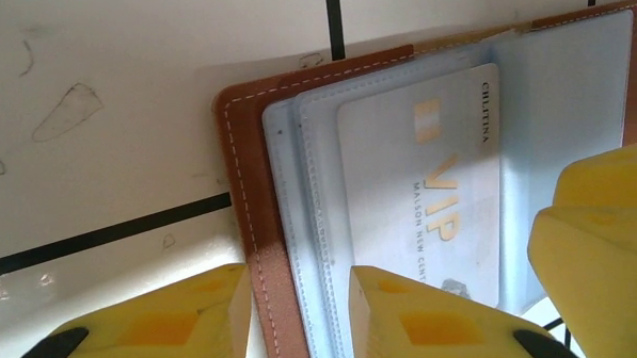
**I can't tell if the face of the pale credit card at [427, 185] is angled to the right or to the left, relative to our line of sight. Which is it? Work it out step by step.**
Normal (right, down, forward): (0.44, 0.32, -0.84)
Result: right

